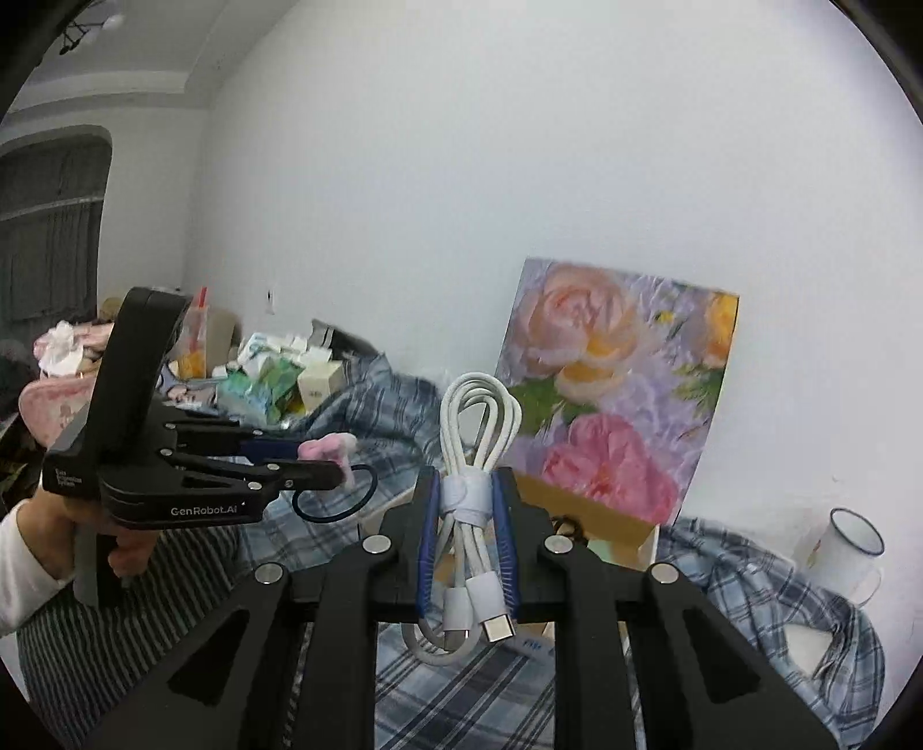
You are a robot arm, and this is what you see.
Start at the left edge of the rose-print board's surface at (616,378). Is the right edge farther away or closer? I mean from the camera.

closer

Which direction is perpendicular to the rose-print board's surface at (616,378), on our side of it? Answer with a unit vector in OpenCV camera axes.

x=-0.59, y=-0.09, z=-0.80

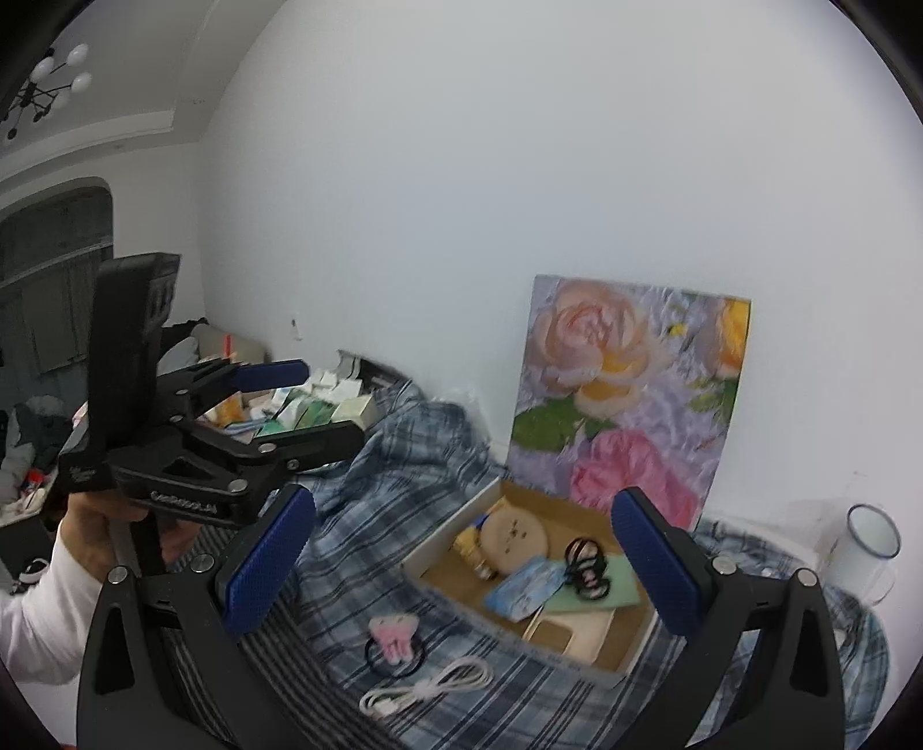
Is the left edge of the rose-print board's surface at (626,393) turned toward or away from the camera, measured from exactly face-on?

away from the camera

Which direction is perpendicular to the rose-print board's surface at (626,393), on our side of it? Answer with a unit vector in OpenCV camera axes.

x=-0.68, y=0.02, z=-0.74

